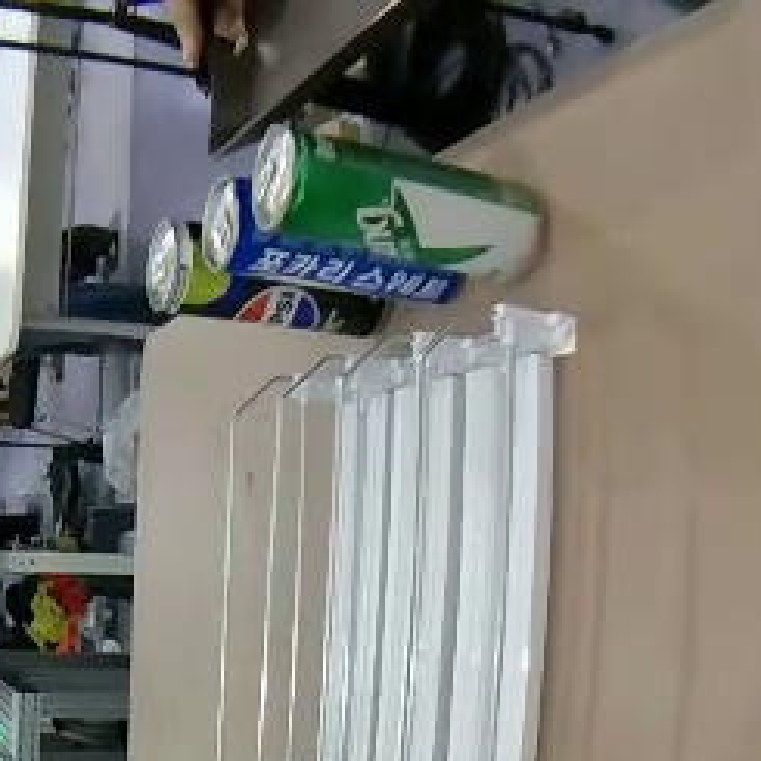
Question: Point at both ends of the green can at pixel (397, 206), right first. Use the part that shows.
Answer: (541, 243) and (252, 175)

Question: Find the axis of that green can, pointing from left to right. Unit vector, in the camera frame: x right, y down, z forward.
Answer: (0.90, 0.15, 0.40)

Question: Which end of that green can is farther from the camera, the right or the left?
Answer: right

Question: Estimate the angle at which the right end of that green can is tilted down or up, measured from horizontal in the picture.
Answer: 13° down

